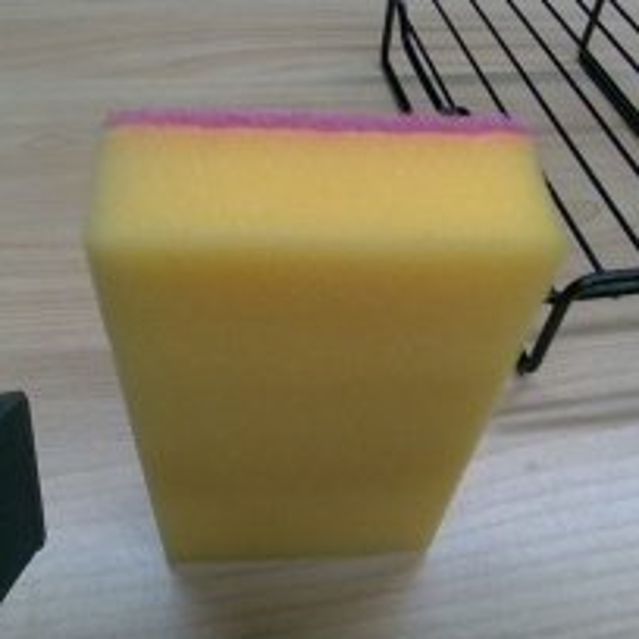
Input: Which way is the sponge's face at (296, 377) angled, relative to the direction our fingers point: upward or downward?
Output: Downward.
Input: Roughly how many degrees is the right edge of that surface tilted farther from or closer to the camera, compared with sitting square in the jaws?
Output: Farther from the camera by 5 degrees.
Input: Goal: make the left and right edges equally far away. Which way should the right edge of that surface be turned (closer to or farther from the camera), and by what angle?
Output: Turn it closer to the camera by 7 degrees.
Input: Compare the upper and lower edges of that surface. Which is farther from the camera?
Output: The lower edge.
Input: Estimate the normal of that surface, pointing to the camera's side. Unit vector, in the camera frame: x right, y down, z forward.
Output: [0.10, 0.74, -0.67]
